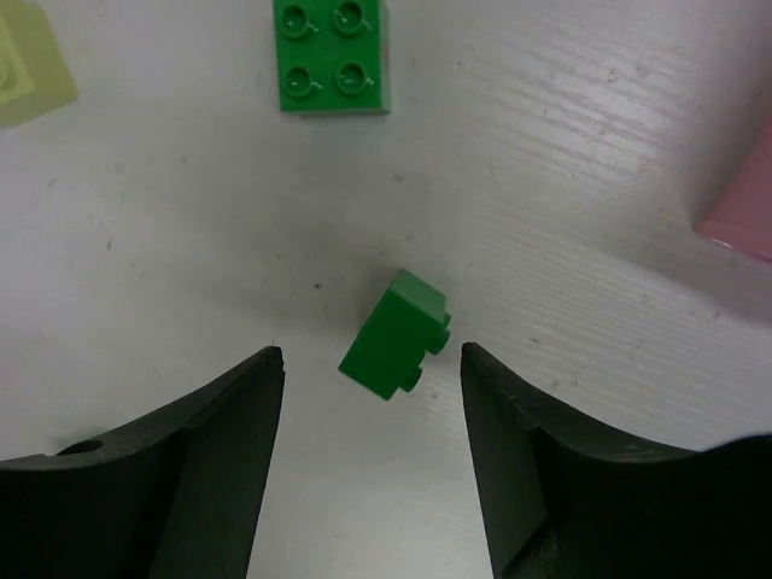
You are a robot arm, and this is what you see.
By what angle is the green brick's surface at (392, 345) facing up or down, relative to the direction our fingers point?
35 deg up

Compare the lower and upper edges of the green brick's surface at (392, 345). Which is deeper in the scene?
lower

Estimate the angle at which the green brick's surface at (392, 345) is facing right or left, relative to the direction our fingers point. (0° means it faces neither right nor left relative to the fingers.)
8 deg left

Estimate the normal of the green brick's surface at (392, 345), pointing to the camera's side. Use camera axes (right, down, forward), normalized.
[-0.12, 0.25, -0.96]

